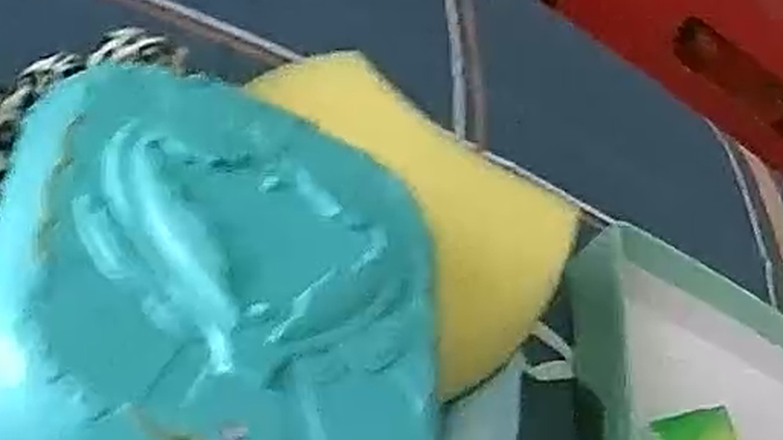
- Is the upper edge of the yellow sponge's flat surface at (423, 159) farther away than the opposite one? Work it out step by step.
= Normal (right, down, forward): x=0.20, y=-0.69, z=-0.69
Result: Yes.
